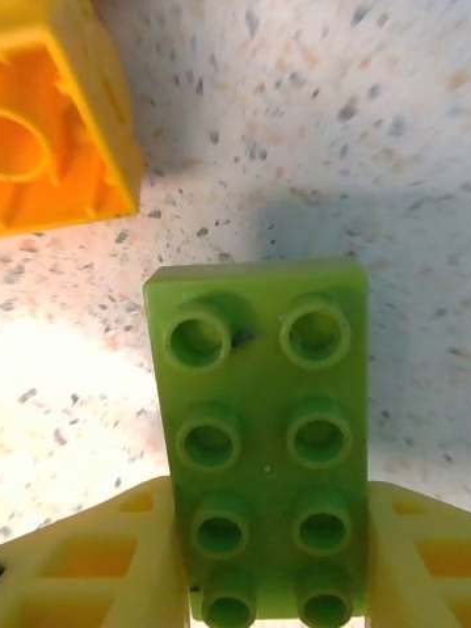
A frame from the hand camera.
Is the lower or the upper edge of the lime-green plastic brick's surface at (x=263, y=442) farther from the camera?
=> Lower
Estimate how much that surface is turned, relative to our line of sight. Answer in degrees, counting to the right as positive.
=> -2
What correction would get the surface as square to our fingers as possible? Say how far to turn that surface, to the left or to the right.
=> 0°
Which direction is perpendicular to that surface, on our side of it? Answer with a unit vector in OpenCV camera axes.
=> x=-0.08, y=0.26, z=-0.96
